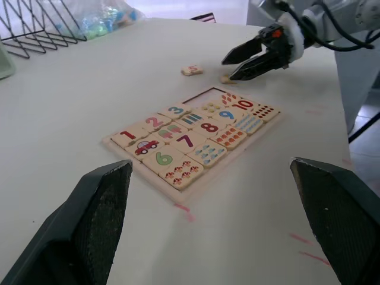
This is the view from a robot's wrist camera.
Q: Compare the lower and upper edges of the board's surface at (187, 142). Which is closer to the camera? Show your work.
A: Normal (right, down, forward): x=-0.01, y=-0.78, z=-0.63
Result: the lower edge
